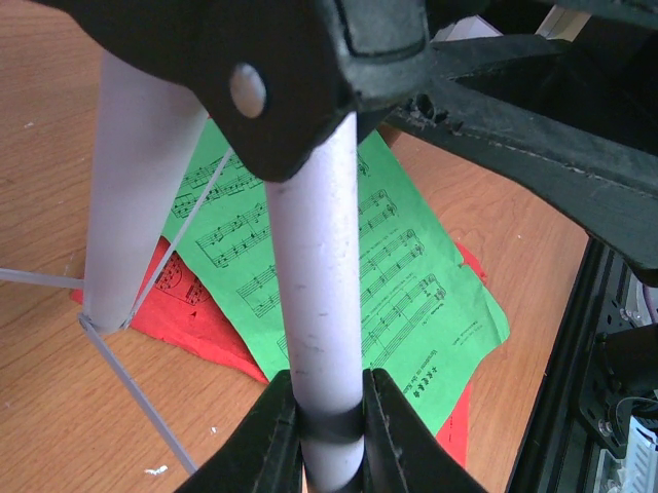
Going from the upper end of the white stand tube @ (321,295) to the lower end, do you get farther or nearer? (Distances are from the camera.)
farther

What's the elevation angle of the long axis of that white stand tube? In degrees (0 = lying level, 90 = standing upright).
43 deg

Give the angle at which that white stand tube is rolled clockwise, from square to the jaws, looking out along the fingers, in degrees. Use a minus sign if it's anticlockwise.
-2

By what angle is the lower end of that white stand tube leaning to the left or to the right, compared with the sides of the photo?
4 deg right

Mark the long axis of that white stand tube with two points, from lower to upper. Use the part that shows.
(334,491) and (309,116)

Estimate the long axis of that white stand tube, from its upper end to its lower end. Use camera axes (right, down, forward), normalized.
x=0.05, y=0.90, z=0.44

